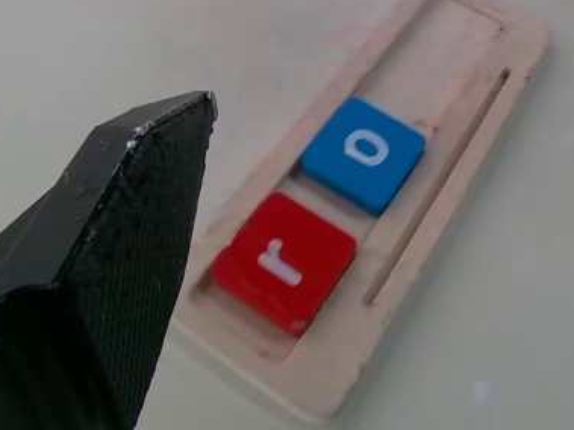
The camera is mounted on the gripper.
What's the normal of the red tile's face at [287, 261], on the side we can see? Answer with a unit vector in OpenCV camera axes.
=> x=0.03, y=-0.41, z=-0.91
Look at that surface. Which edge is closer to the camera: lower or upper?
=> lower
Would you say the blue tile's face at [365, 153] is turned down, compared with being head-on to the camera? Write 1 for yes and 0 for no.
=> 0
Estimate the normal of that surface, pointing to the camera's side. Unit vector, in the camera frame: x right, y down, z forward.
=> x=0.00, y=-0.42, z=-0.91
